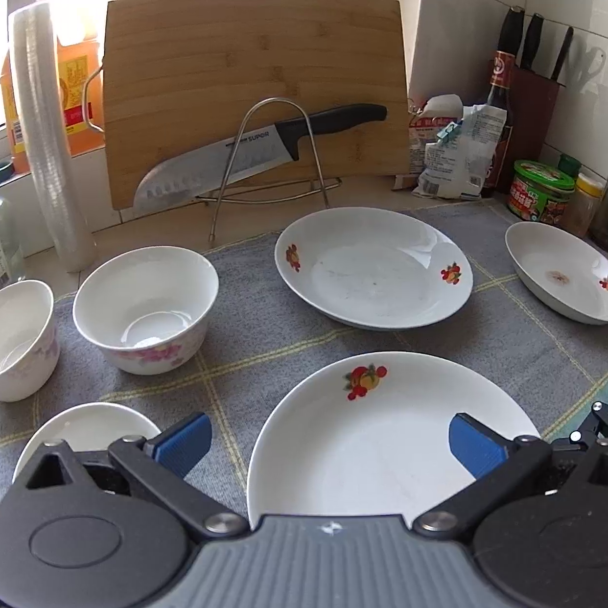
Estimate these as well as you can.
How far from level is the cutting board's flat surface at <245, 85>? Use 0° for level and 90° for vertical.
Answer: 68°
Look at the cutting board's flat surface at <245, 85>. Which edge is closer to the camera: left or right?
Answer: Left
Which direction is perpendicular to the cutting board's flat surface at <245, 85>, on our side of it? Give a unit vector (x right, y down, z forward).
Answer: x=0.32, y=0.32, z=-0.89
